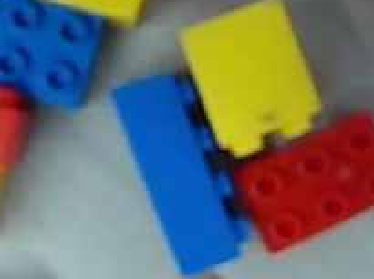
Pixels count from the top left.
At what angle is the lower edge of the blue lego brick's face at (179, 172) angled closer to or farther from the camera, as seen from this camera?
5 degrees farther from the camera.
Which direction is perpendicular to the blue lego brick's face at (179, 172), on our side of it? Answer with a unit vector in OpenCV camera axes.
(0.02, 0.04, -1.00)
